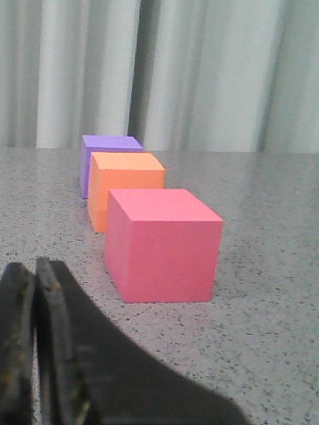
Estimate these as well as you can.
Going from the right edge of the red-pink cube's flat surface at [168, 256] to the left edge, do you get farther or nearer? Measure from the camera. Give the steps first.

Normal (right, down, forward): (0.30, 0.38, -0.87)
Result: Nearer.

